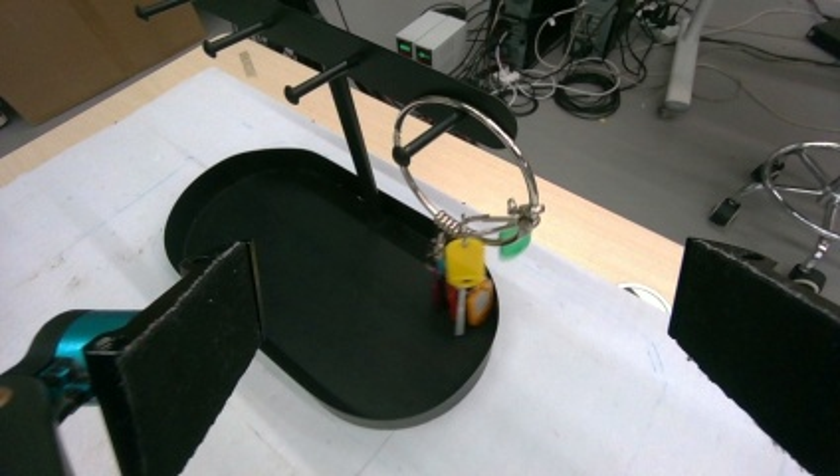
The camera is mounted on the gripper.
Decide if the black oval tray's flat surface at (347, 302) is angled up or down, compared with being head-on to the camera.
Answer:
Up.
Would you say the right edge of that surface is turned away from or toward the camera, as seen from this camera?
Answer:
Toward the camera.
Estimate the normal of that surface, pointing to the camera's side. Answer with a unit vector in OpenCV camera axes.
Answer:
(-0.07, -0.57, -0.82)
